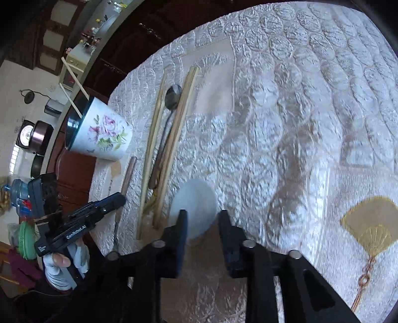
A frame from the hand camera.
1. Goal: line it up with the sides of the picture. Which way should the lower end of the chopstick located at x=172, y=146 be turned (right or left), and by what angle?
turn it 14 deg right
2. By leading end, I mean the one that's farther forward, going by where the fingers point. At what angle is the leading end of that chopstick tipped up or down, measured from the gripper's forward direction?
67 deg up
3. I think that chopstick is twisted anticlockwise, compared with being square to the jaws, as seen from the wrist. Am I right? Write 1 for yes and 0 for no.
0
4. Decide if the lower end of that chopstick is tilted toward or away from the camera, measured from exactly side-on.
toward
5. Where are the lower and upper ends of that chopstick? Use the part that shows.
x=155, y=228 and x=195, y=66
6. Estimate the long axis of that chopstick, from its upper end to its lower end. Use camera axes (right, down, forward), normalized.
x=-0.18, y=0.95, z=-0.24
